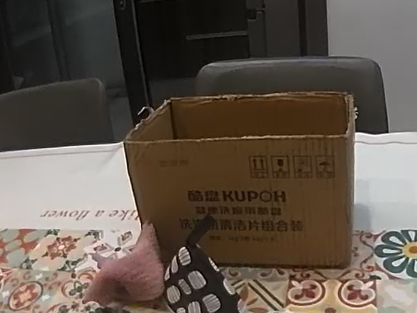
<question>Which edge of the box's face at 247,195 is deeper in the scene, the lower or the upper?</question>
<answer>Lower</answer>
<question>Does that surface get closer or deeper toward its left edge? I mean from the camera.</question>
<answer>Deeper</answer>
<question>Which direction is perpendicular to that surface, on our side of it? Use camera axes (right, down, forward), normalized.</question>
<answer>x=-0.29, y=0.43, z=-0.86</answer>
